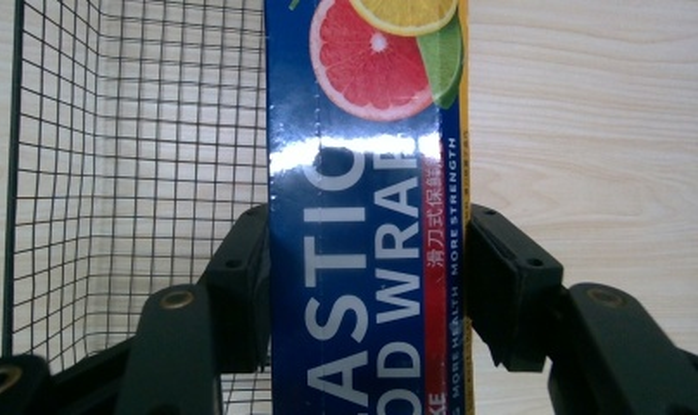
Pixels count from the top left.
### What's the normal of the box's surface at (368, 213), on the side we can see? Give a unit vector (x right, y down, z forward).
(0.03, -0.02, -1.00)

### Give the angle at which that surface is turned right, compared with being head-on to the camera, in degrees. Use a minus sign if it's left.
5

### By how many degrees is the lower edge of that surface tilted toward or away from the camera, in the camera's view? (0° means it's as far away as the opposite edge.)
0 degrees

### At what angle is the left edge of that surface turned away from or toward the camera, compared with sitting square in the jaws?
away by 1 degree

